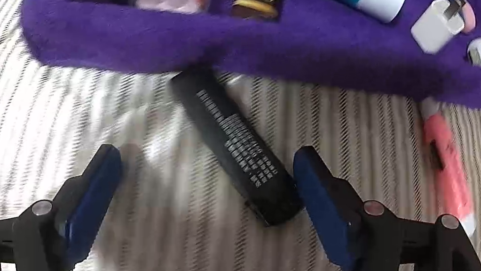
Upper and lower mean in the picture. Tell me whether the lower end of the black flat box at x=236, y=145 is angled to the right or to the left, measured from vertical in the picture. To the right.
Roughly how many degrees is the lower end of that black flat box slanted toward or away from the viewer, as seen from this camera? 8° toward the viewer.
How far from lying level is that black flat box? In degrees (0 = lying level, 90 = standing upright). 1°.
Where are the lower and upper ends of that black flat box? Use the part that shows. x=291, y=219 and x=182, y=70
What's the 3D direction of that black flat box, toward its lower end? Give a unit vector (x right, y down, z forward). x=0.59, y=0.80, z=-0.14
